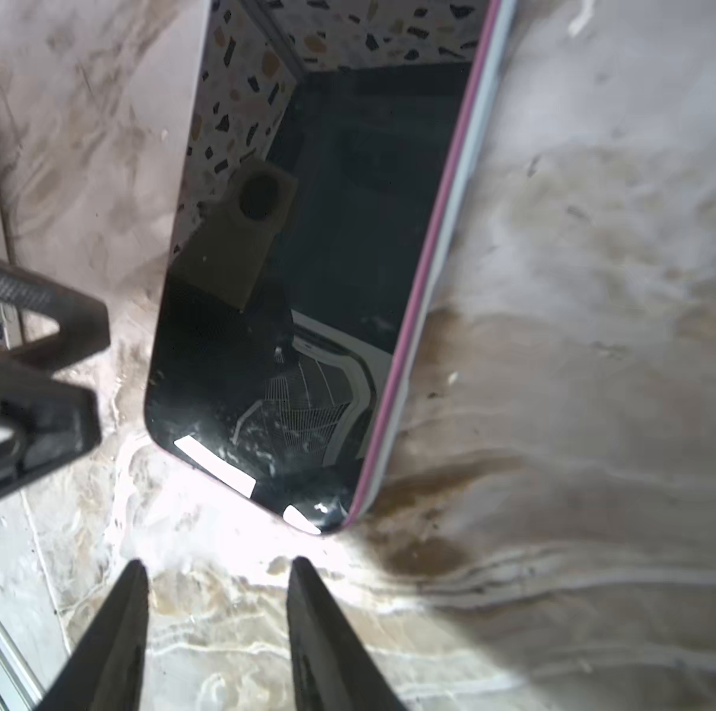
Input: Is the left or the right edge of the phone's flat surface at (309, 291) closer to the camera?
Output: right
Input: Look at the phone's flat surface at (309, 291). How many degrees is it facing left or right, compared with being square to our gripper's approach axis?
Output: left by 35°
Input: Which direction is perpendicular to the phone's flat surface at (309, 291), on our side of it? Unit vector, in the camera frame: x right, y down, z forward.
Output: x=-0.21, y=0.02, z=-0.98
